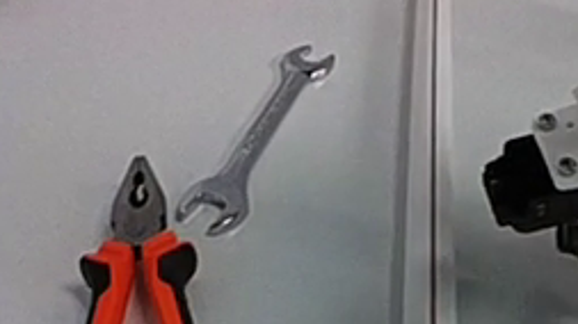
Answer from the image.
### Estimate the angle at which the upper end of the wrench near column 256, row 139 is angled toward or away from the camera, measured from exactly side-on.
Away by 47°.

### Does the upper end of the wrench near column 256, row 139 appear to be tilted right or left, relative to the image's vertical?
Right.

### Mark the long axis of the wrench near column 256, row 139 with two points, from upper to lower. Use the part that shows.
column 316, row 46 and column 200, row 234

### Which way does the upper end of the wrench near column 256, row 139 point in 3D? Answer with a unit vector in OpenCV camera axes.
(0.33, -0.61, 0.72)

